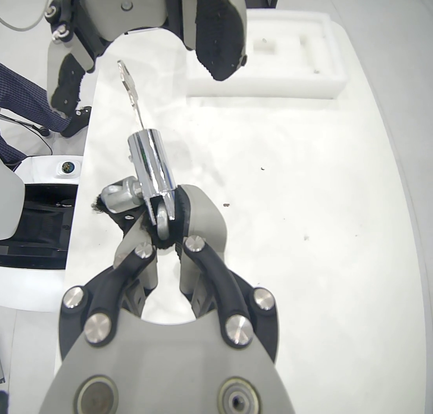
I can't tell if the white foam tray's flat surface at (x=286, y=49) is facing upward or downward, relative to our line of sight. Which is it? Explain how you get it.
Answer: Normal (right, down, forward): [0.02, -0.18, -0.98]
Result: upward
